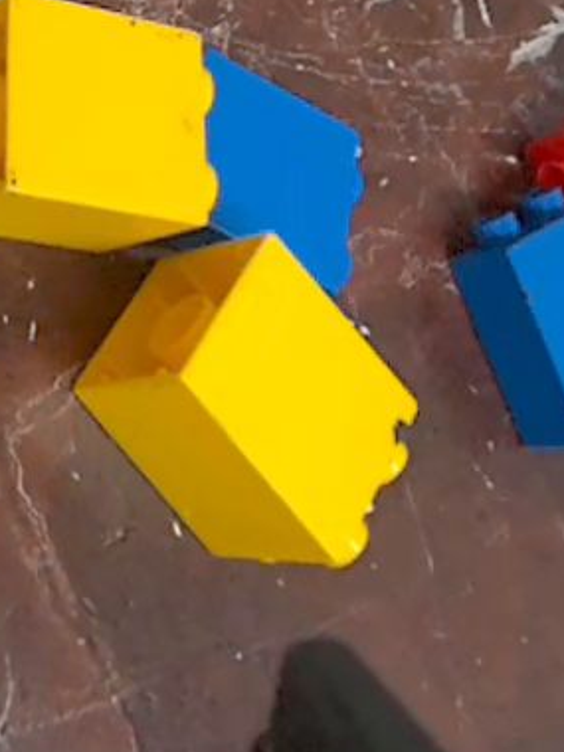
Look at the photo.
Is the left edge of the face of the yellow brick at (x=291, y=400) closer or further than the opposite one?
Closer

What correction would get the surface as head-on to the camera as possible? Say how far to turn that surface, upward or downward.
Turn it 7° down

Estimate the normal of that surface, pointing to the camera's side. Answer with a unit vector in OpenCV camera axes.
[0.64, -0.10, -0.76]

